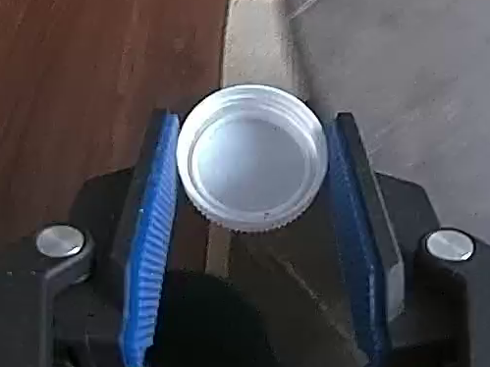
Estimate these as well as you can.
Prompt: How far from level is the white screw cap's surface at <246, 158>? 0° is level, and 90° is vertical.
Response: 18°

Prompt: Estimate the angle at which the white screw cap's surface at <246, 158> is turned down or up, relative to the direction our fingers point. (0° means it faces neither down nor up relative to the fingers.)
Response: up by 40°

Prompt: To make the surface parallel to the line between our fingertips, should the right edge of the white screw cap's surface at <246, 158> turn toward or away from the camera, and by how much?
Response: turn it toward the camera by 5°

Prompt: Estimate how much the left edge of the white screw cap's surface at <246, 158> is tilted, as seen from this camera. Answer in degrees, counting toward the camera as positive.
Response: 5

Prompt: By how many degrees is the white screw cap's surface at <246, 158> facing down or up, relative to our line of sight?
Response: up by 7°

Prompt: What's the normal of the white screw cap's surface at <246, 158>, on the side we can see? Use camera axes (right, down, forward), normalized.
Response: x=0.09, y=-0.08, z=-0.99

